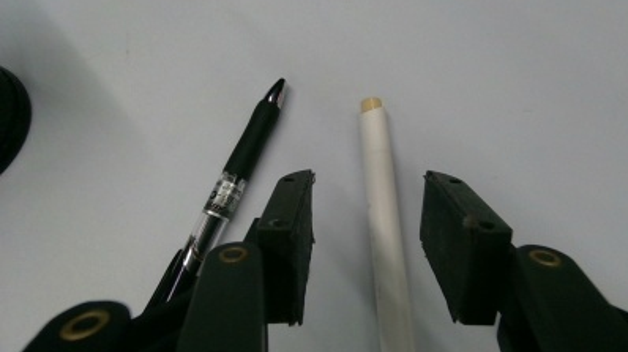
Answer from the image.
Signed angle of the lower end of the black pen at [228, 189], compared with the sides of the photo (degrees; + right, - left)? -28
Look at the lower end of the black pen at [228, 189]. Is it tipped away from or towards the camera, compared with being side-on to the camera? towards the camera
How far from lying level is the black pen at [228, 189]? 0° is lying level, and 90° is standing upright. 0 deg
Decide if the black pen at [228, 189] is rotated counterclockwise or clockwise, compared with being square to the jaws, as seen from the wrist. clockwise
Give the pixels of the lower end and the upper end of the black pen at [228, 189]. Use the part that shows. [163, 313] and [285, 81]
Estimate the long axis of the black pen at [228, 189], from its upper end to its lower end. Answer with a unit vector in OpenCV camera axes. [-0.39, 0.87, -0.29]
